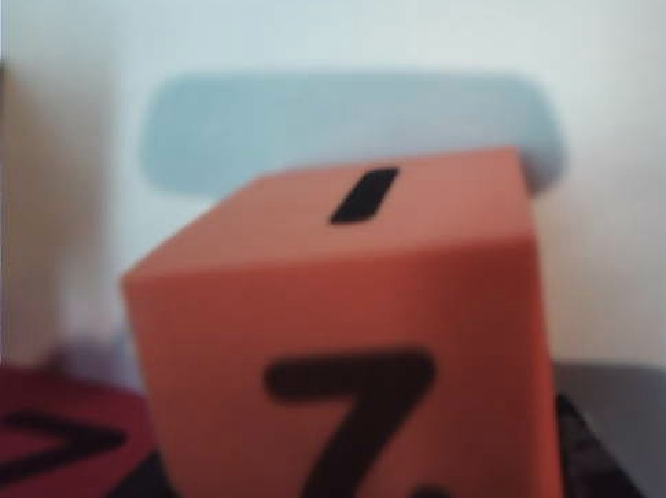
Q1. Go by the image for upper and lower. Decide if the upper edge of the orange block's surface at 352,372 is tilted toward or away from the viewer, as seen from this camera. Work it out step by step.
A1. Normal (right, down, forward): x=-0.15, y=0.35, z=-0.93
Result: Toward.

